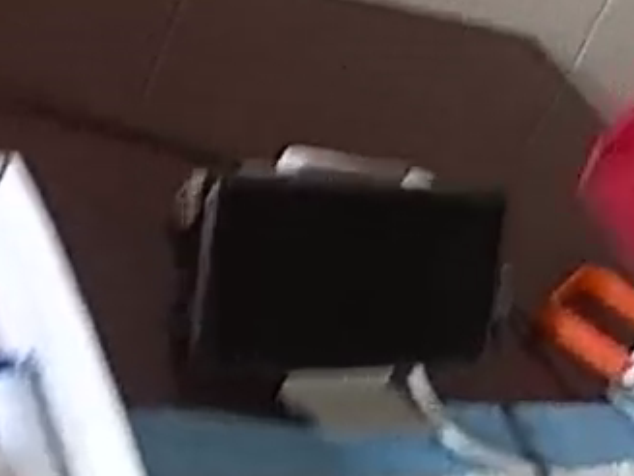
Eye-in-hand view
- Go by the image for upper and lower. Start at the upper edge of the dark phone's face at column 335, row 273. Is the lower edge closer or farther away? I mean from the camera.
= Farther away.
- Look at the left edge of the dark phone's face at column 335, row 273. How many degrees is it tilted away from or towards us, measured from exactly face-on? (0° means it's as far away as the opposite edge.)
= 40 degrees towards us.
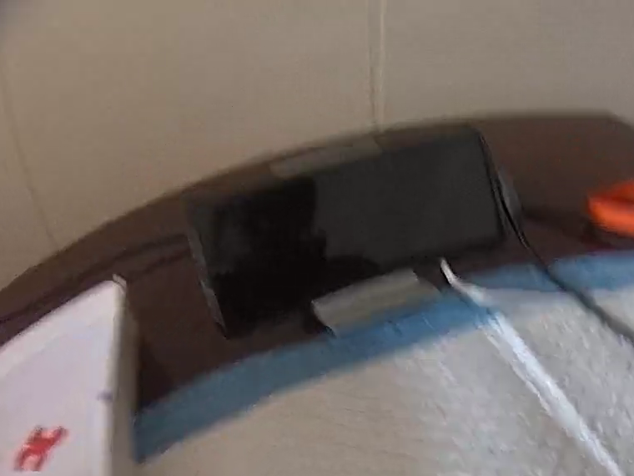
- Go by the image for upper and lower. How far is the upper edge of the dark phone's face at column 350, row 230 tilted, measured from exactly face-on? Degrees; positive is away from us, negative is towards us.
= 5
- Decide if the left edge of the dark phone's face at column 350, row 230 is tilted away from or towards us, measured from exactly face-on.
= Towards us.
